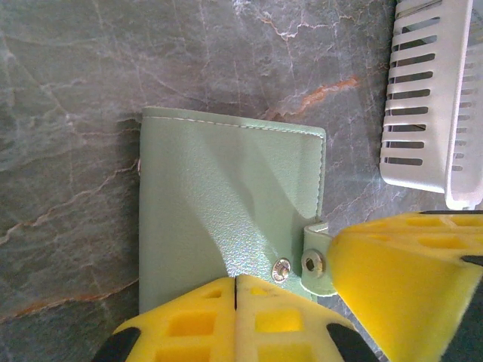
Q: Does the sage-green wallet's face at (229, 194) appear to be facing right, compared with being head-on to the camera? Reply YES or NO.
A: YES
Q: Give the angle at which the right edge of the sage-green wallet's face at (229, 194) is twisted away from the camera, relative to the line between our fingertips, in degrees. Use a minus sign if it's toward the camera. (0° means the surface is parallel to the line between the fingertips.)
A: 38
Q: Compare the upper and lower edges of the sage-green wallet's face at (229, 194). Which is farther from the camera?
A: lower
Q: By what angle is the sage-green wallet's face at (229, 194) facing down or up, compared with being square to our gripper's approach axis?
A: 18° up
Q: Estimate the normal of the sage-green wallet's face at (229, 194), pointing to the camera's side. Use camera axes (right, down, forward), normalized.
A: [0.60, 0.09, -0.79]
